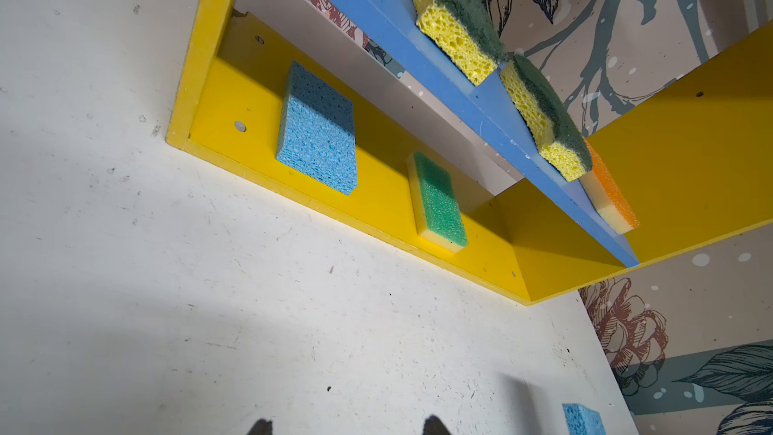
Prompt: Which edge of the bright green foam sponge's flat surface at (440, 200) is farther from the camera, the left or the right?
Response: Right

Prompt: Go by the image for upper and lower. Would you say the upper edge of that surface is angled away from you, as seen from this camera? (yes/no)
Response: Yes

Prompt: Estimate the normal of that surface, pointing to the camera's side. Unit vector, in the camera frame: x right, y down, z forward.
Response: [0.66, -0.50, -0.56]

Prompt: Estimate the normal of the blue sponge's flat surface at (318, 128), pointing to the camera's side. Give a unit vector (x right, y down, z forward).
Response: [0.67, -0.50, -0.55]

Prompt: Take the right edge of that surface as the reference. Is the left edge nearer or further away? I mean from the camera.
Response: Nearer

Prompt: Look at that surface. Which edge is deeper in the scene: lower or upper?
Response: Upper

